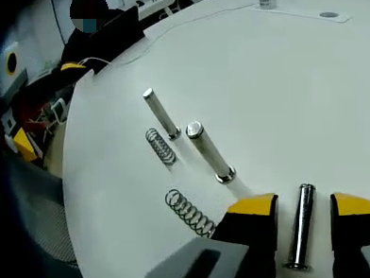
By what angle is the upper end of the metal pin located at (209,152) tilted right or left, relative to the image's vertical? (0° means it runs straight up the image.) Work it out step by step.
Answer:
Ends: upper (190,123); lower (231,181)
Result: Left by 35°.
